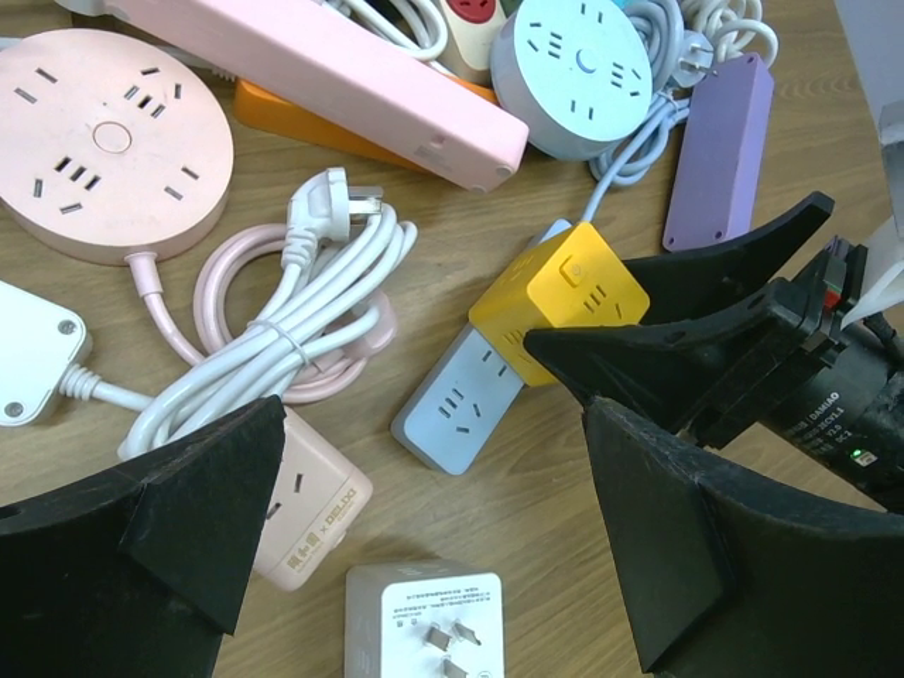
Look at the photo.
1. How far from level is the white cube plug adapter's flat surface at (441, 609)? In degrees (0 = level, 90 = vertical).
5°
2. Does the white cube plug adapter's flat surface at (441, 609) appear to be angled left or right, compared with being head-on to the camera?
Right
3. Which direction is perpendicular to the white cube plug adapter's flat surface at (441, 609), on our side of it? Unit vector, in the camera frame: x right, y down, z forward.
x=0.43, y=-0.24, z=-0.87
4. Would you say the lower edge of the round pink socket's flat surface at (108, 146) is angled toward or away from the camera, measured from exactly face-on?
Toward
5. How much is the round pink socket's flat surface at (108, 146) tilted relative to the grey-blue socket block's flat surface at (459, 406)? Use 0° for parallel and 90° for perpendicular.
1°
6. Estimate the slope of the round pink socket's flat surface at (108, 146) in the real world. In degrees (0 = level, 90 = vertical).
1°
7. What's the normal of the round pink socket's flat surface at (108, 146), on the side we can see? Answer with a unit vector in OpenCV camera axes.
x=0.45, y=-0.16, z=-0.88
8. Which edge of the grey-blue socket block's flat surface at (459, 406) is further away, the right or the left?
Right
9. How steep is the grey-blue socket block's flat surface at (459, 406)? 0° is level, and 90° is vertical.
1°
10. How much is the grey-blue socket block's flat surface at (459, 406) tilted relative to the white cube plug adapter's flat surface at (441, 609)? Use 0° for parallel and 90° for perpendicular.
5°
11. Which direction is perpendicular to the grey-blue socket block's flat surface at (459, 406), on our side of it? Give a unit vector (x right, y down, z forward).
x=0.43, y=-0.15, z=-0.89
